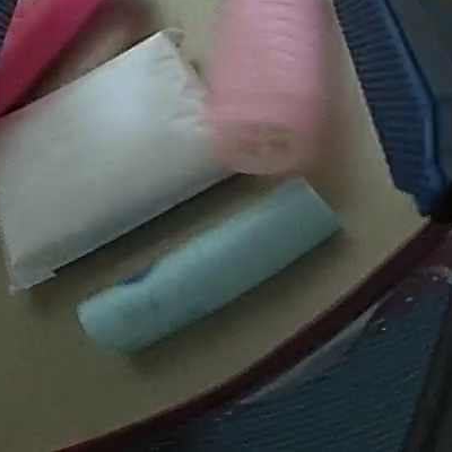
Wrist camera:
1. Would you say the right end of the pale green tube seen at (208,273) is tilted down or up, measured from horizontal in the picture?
up
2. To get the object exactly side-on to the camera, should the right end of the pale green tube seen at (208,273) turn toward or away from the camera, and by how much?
turn it away from the camera by 5 degrees
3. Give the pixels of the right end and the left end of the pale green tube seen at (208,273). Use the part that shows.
(319,195) and (90,341)
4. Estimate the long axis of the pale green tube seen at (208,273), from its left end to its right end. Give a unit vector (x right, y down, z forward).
x=0.80, y=-0.59, z=-0.03
